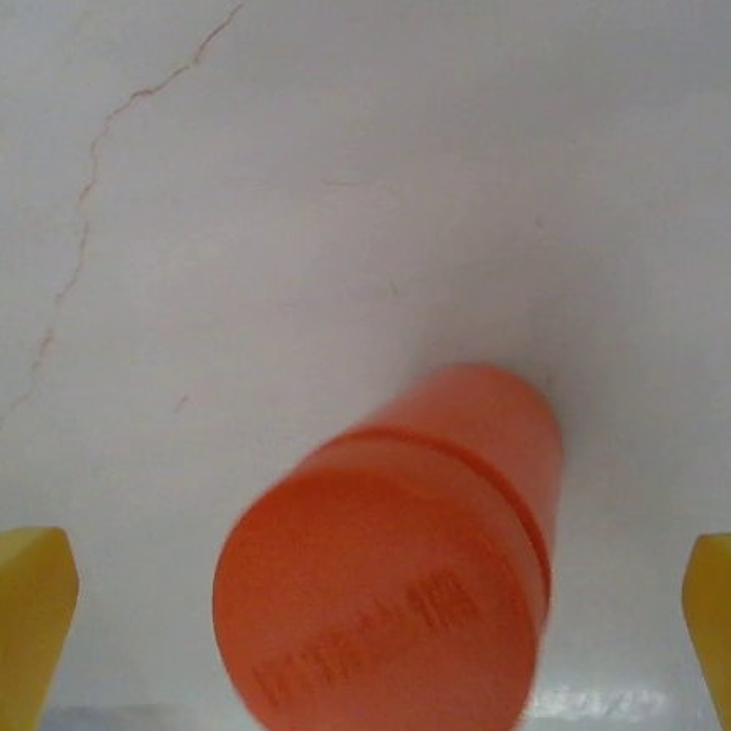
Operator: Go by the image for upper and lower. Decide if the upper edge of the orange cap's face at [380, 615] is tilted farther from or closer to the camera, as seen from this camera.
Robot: closer
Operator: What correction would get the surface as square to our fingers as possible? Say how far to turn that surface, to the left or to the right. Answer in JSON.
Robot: {"turn": "right", "degrees": 15}
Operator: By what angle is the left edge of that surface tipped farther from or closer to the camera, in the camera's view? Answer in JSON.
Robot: {"direction": "farther", "degrees": 15}
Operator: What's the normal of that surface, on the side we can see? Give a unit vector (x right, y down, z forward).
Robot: (-0.25, 0.15, -0.96)
